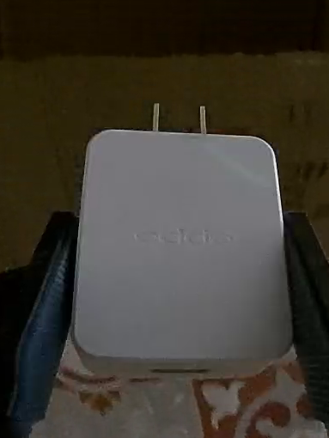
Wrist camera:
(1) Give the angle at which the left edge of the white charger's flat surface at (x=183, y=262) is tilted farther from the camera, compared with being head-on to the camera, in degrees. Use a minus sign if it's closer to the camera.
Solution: -6
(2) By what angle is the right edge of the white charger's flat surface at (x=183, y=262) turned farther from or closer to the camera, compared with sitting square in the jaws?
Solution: 4 degrees farther
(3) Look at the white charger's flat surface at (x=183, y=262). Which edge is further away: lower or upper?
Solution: upper
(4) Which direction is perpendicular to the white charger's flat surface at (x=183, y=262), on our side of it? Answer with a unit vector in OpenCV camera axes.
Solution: x=0.06, y=-0.39, z=-0.92
